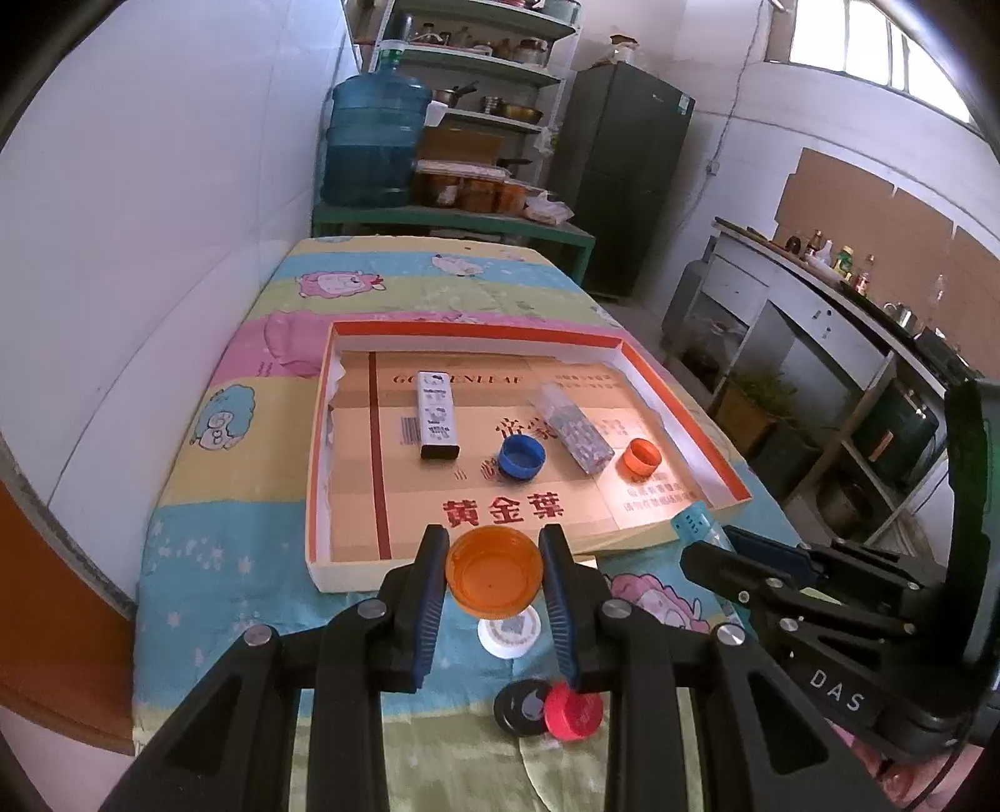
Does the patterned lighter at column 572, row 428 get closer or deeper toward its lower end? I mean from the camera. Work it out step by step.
Ends: lower column 604, row 469; upper column 539, row 387
Axis, upper to lower (right, down, forward): [0.47, 0.66, -0.58]
Result: Closer

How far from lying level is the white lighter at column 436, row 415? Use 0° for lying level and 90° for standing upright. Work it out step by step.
Ends: upper column 432, row 369; lower column 440, row 461
Axis, lower to upper (right, down, forward): [-0.17, -0.69, 0.71]
Up: [0.20, -0.78, -0.60]
Result: 5°

